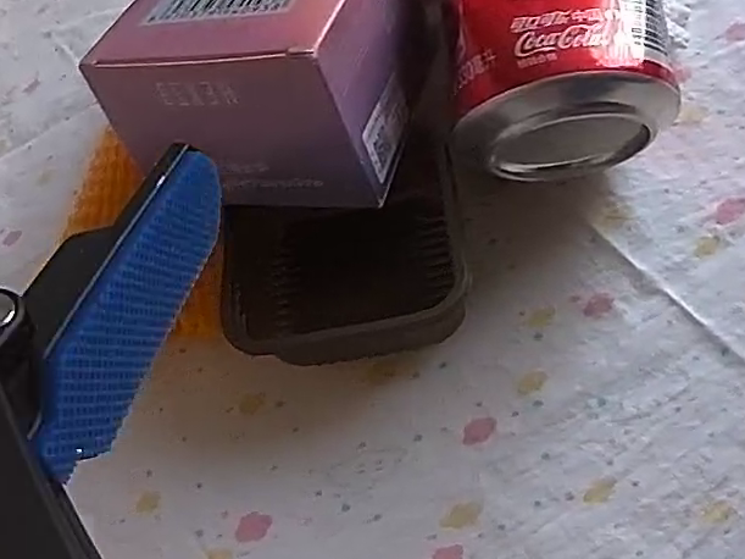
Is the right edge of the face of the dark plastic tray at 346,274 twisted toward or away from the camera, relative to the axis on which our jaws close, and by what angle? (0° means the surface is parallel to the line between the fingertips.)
Toward by 9 degrees.
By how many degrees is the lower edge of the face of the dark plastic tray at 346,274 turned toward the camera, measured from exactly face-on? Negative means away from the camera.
27
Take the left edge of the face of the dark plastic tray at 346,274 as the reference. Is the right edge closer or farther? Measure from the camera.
Closer.
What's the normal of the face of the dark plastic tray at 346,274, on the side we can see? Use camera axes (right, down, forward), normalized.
[-0.27, -0.43, -0.86]
